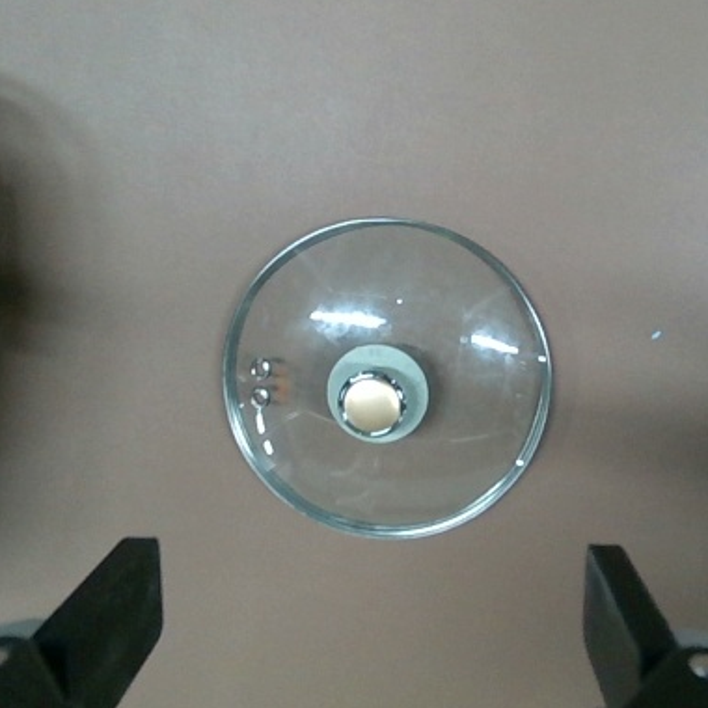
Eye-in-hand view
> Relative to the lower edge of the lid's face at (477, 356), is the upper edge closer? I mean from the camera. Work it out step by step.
Normal (right, down, forward): [-0.15, 0.21, -0.97]
Result: yes
